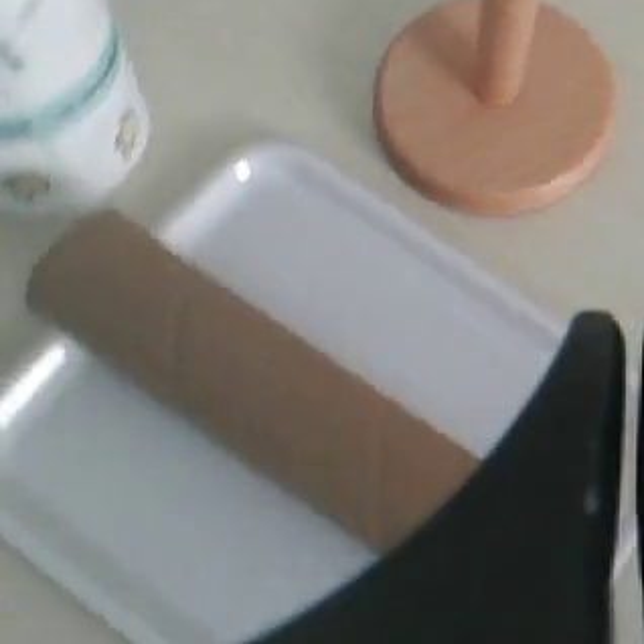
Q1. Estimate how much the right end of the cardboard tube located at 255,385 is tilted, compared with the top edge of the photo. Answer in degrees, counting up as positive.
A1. -36

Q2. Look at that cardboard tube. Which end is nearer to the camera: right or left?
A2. The right end.

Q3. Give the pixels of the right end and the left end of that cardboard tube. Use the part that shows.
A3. 440,518 and 57,243

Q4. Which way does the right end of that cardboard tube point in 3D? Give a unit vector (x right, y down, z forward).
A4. [0.78, 0.58, -0.25]

